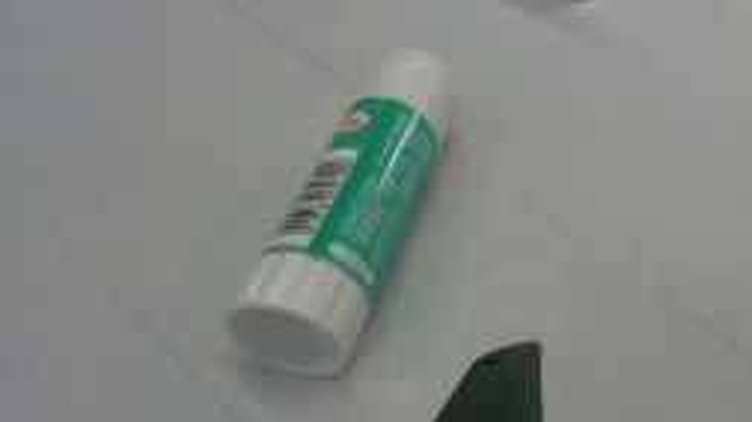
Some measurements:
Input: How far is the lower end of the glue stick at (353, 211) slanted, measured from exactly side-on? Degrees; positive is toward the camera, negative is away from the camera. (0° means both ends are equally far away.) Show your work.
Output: Ends: lower (272, 366); upper (435, 57)
Axis, upper to lower (right, down, forward): (-0.34, 0.68, -0.65)
Result: 42
